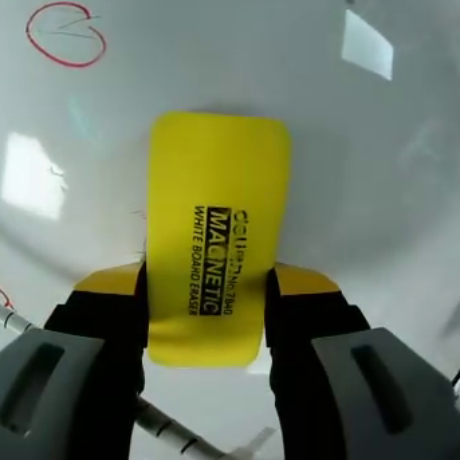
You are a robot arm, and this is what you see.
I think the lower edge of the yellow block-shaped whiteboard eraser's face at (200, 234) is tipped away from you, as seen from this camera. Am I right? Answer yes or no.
yes
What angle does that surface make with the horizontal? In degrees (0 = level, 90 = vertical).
3°
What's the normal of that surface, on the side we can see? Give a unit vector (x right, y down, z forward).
[0.13, 0.29, -0.95]
